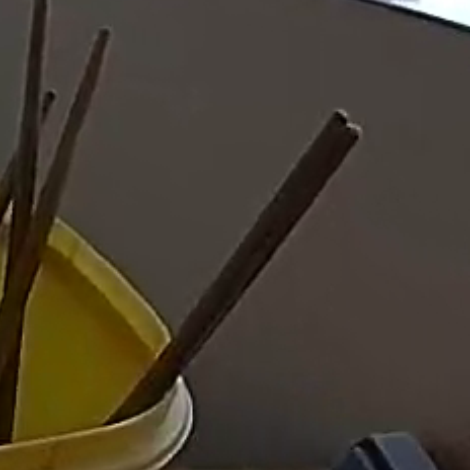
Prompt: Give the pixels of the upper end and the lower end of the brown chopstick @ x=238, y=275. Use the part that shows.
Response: x=350, y=119 and x=121, y=427

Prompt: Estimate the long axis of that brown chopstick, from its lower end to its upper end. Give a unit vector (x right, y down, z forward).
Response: x=0.54, y=-0.75, z=-0.38

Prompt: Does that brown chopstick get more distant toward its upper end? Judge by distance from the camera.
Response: No

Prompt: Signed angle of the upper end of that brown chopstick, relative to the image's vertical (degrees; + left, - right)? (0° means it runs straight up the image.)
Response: -37

